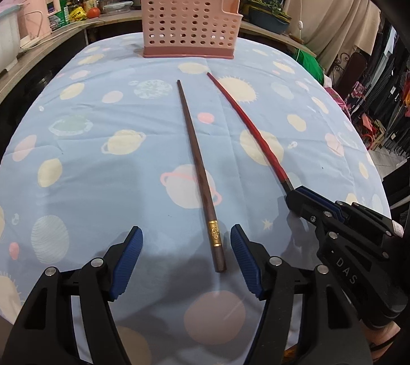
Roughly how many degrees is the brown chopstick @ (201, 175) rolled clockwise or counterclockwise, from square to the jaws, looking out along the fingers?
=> 12 degrees counterclockwise.
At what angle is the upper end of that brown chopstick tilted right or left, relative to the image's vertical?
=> 13 degrees left.
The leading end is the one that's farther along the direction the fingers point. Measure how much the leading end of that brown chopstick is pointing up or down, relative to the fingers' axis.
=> 48 degrees up.
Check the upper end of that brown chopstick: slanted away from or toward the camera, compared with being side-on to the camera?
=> Away.
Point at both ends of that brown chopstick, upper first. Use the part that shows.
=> (178, 80) and (221, 272)
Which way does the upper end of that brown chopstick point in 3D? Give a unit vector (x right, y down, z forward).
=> x=-0.20, y=-0.88, z=0.43
